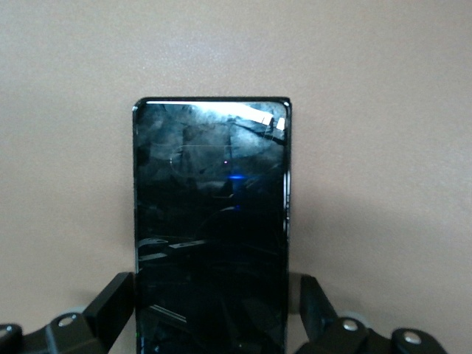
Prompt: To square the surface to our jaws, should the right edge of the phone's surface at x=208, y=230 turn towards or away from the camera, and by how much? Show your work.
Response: Normal (right, down, forward): x=-0.03, y=0.06, z=-1.00
Line between the fingertips: x=1.00, y=-0.01, z=0.00
Result: Turn it away from the camera by 2°.

